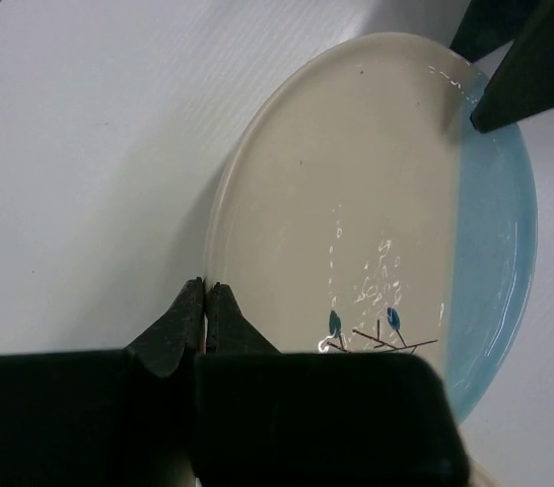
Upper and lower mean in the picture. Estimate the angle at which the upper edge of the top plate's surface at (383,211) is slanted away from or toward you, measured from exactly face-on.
toward by 1°
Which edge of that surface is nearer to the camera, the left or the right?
left
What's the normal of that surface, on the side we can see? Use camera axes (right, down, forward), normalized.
(0.50, 0.08, -0.86)
